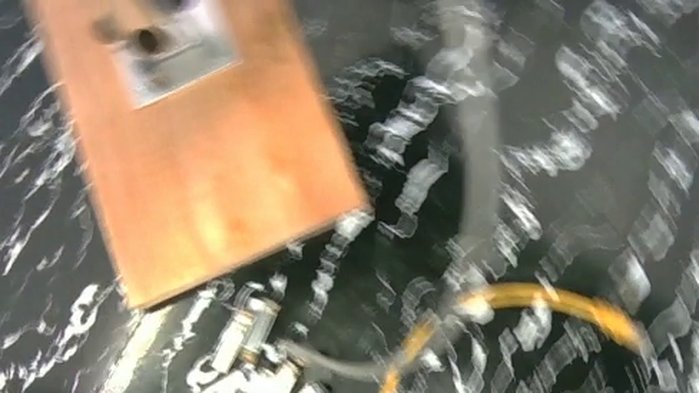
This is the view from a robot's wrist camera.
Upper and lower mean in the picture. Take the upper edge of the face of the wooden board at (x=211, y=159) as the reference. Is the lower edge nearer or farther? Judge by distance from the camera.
nearer
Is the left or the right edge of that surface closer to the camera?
the right edge
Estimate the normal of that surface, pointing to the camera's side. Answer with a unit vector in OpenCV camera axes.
(-0.27, -0.37, -0.89)
